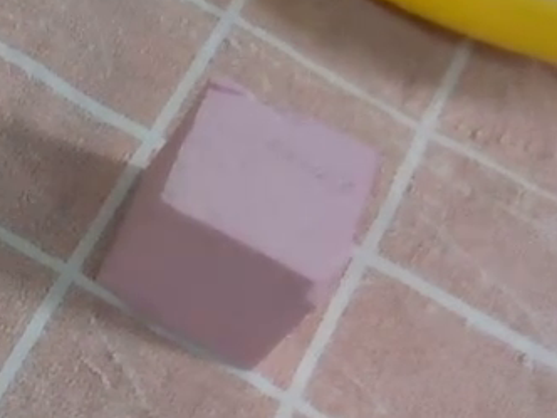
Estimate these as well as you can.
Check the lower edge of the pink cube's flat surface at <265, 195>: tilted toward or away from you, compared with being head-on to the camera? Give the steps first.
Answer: Normal (right, down, forward): x=0.41, y=-0.50, z=-0.76
Result: toward
